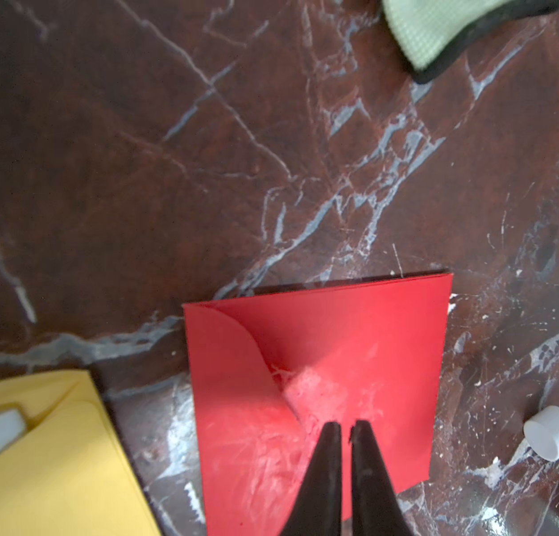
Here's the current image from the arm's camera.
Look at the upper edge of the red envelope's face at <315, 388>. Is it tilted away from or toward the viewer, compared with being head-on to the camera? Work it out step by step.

Normal (right, down, forward): x=0.22, y=0.23, z=-0.95
Result: toward the viewer

